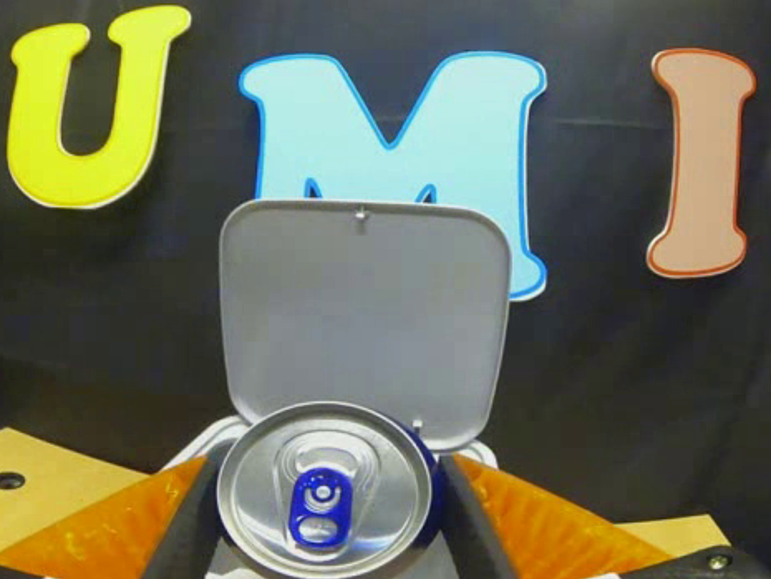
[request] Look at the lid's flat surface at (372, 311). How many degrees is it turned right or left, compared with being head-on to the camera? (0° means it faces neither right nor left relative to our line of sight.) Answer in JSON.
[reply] {"direction": "left", "degrees": 6}
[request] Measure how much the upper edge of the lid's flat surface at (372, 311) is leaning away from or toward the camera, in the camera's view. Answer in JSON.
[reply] {"direction": "toward", "degrees": 23}
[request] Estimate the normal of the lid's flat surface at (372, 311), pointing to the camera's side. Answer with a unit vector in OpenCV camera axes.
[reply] (-0.08, 0.35, -0.93)
